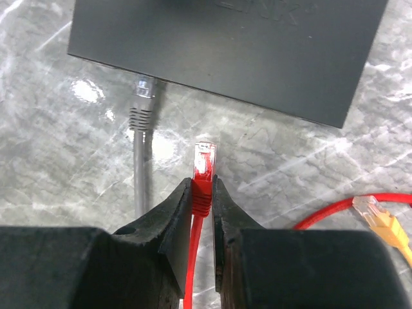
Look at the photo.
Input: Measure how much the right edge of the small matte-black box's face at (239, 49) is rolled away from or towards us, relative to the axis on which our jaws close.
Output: 2 degrees towards
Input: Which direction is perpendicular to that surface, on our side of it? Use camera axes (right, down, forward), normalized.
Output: [-0.07, 0.19, -0.98]
